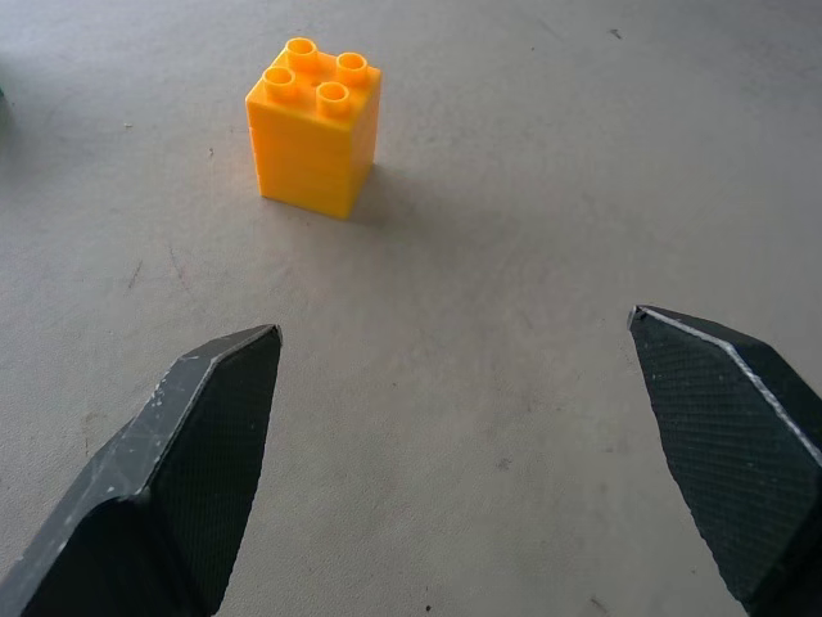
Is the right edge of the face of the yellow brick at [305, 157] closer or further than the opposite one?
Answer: closer
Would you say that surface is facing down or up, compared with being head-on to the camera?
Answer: down
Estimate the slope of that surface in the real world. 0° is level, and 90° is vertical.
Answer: 87 deg
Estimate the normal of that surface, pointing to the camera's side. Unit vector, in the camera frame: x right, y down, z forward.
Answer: (-0.21, 0.78, -0.59)
